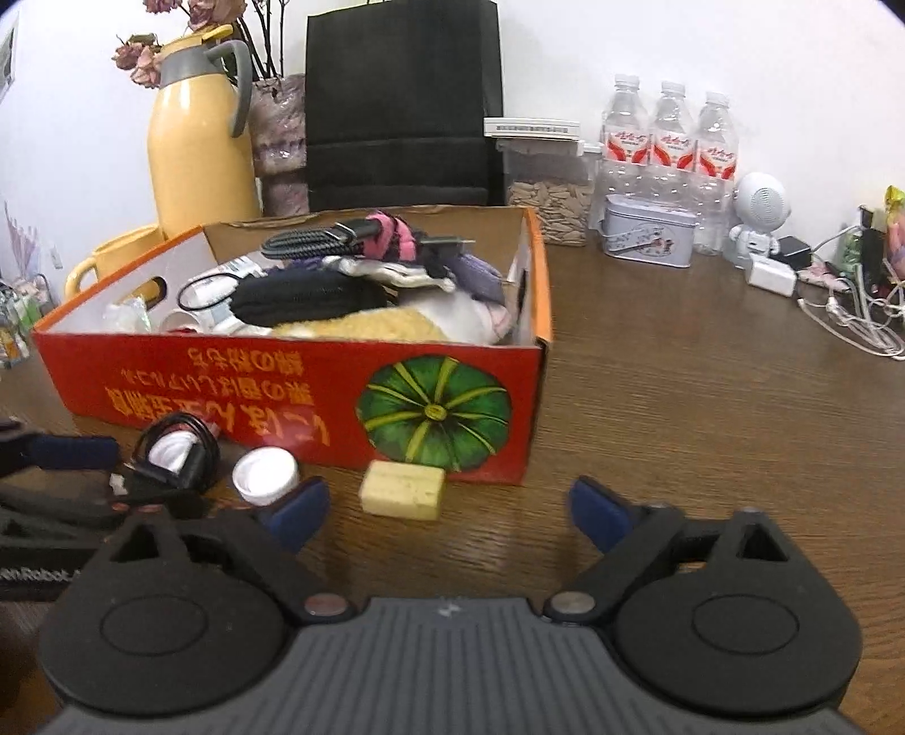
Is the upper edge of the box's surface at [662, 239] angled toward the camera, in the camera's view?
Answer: Yep
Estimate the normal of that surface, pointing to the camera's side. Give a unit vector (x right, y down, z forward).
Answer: (-0.14, 0.51, -0.85)
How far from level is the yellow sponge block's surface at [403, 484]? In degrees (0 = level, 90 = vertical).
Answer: 4°
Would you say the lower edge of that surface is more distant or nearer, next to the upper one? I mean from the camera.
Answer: Nearer
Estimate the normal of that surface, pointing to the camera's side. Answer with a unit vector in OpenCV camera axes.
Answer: (-0.03, -0.79, -0.61)
